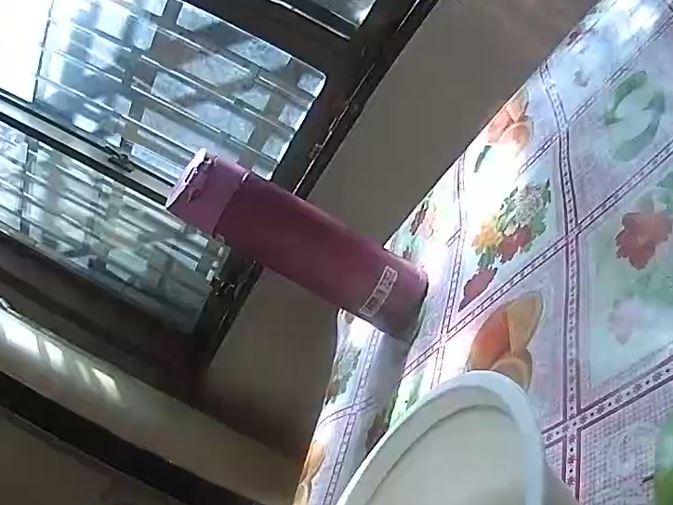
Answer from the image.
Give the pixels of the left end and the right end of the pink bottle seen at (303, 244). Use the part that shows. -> (180, 176) and (426, 314)
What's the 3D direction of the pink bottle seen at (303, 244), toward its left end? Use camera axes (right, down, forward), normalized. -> x=-0.86, y=-0.49, z=-0.13
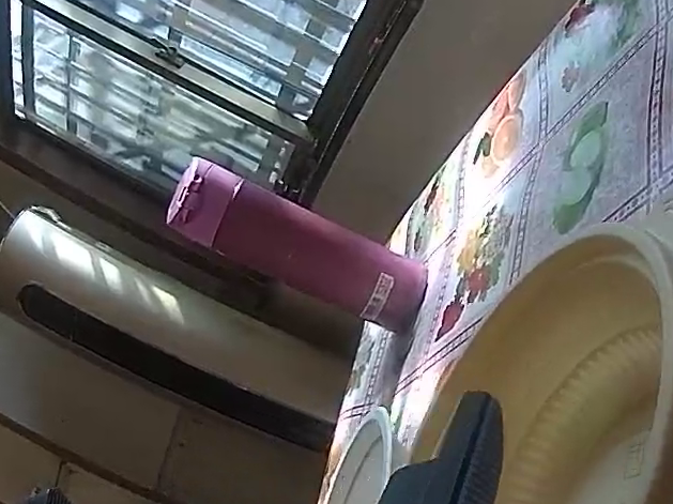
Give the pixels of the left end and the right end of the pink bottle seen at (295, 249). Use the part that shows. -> (175, 187) and (419, 308)
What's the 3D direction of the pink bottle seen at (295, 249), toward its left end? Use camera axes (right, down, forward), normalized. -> x=-0.90, y=-0.43, z=-0.09
